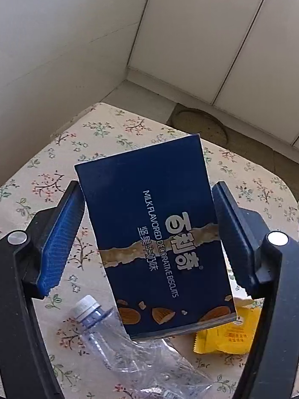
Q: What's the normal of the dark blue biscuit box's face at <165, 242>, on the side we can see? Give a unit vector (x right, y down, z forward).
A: x=-0.04, y=0.13, z=-0.99
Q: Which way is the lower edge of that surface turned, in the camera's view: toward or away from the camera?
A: Away
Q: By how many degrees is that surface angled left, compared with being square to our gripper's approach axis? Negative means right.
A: 3
